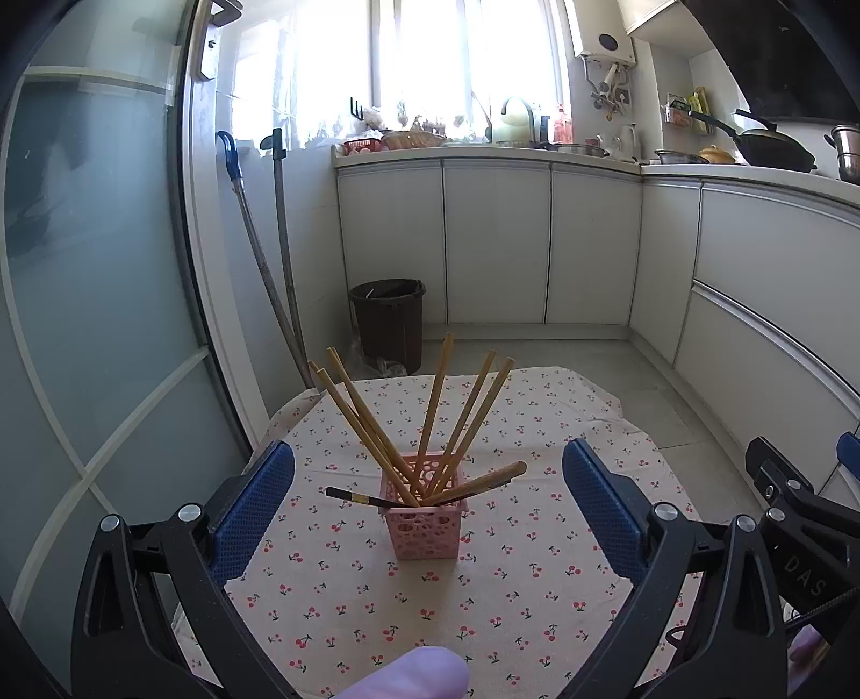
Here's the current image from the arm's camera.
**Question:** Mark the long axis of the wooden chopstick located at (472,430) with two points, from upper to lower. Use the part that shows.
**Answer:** (512,358) and (429,500)

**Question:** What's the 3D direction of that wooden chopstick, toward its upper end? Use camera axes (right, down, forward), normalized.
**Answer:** x=0.45, y=-0.88, z=-0.13

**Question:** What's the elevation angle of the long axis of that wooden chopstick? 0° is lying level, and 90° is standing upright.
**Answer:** 55 degrees

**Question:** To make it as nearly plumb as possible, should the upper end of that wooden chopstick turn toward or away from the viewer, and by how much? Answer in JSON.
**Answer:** {"turn": "toward", "degrees": 23}

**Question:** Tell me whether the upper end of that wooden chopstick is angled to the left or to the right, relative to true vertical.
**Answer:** right

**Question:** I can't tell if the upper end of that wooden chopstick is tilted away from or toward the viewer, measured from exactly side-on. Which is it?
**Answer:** toward

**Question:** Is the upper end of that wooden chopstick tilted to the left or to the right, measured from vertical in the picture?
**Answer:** right

